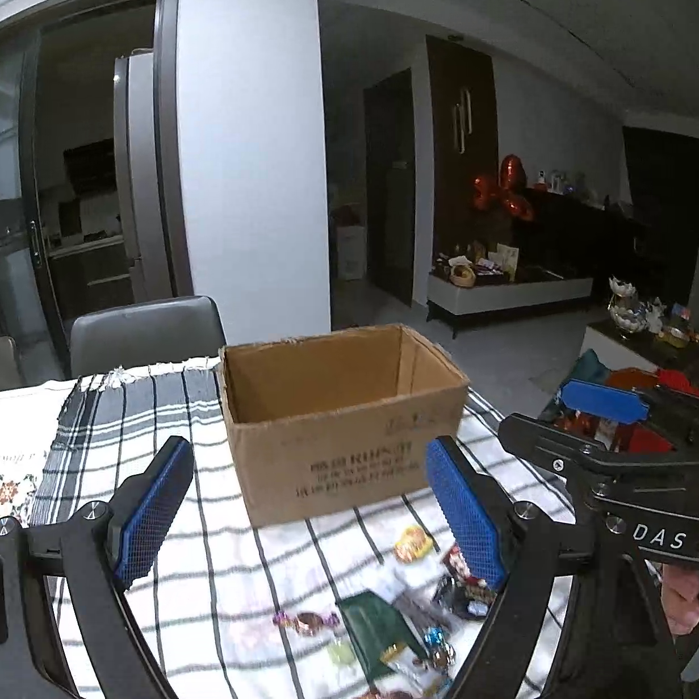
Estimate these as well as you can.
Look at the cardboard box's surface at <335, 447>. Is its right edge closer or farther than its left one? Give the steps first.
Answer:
Normal (right, down, forward): (0.33, 0.47, -0.82)
Result: Farther
